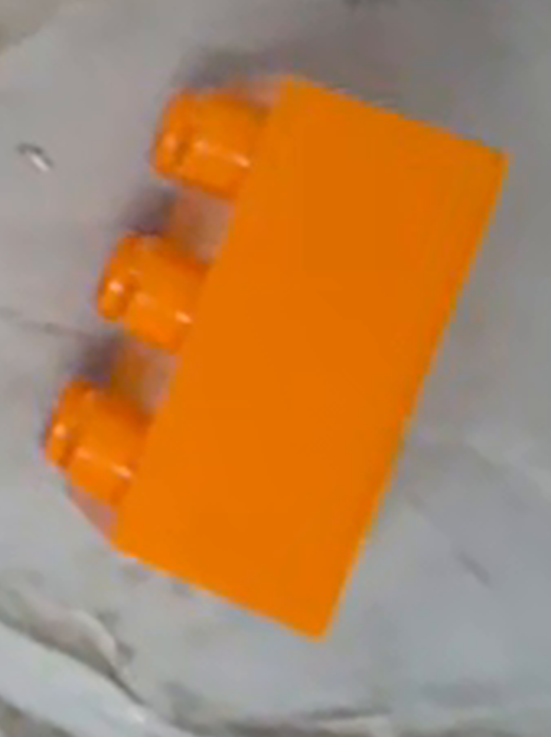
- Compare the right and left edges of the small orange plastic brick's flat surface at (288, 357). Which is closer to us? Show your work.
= Normal (right, down, forward): x=0.20, y=0.09, z=-0.98
Result: Left.
